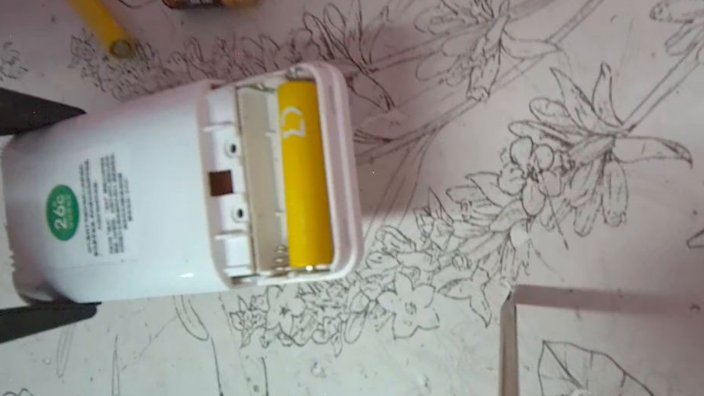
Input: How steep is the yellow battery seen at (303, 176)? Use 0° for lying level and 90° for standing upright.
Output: 6°
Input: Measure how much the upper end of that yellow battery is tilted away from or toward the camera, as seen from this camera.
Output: 6° away
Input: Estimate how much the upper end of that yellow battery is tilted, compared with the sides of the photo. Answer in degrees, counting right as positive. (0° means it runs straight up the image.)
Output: -5
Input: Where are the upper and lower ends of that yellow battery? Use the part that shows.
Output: (295, 81) and (312, 268)
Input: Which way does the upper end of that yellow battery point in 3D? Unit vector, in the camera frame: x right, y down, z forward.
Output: (-0.09, -0.99, 0.05)
